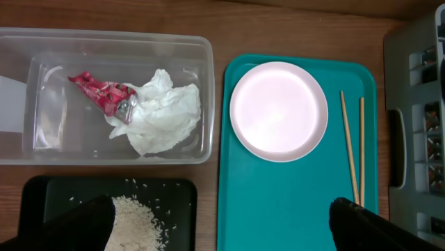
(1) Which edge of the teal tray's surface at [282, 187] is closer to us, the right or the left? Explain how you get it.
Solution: Normal (right, down, forward): (0.10, -0.08, -0.99)
Result: left
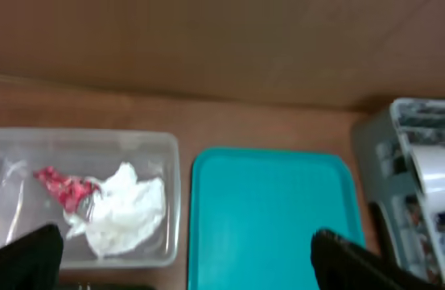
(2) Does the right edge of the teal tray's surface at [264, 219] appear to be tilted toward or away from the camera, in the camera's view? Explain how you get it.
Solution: Normal (right, down, forward): (0.20, -0.37, -0.91)
Result: away
